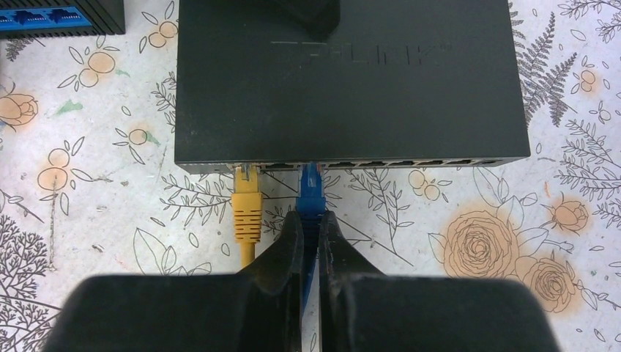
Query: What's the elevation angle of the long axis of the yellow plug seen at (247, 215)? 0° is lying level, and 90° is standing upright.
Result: 7°
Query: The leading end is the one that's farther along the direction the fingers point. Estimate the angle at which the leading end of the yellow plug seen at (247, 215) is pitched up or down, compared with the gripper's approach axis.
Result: up by 38°
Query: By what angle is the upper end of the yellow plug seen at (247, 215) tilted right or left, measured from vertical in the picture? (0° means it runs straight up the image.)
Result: 0°
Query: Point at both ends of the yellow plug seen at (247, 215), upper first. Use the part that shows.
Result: (247, 165) and (247, 266)
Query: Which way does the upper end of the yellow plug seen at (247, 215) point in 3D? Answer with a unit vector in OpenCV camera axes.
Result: x=-0.01, y=-1.00, z=0.05
